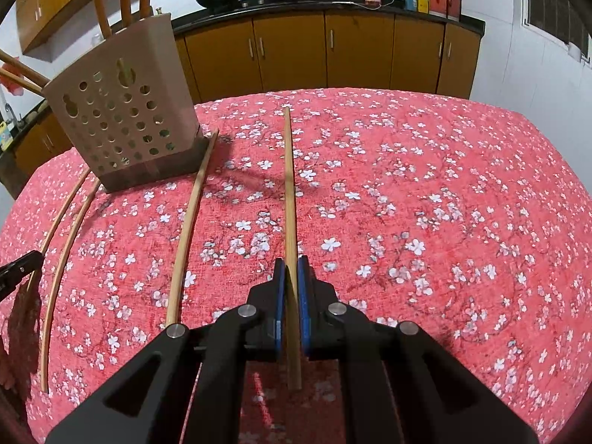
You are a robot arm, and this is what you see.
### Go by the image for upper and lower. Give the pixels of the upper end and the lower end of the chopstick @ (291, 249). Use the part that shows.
(288, 107) and (294, 389)

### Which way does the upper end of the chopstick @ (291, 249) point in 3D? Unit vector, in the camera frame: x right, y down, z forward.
(-0.03, -0.79, 0.61)

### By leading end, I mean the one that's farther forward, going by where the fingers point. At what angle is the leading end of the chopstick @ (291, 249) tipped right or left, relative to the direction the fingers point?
1° left

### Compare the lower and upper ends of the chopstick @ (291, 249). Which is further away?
upper

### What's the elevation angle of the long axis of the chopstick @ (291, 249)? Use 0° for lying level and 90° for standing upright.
1°

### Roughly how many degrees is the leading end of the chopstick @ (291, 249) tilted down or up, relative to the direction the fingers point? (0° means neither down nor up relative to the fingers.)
34° up

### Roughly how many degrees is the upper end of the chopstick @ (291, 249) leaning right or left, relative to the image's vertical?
1° left

